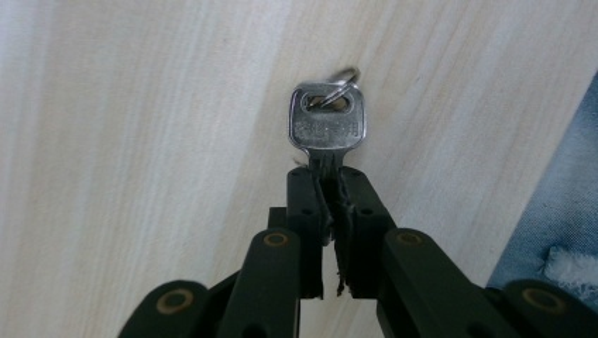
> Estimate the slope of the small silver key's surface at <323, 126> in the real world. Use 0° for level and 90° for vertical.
0°
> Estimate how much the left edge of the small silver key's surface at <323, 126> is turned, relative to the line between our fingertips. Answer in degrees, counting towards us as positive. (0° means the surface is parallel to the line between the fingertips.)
-1
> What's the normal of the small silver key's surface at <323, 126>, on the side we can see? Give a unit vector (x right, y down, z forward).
(-0.02, 0.17, -0.99)
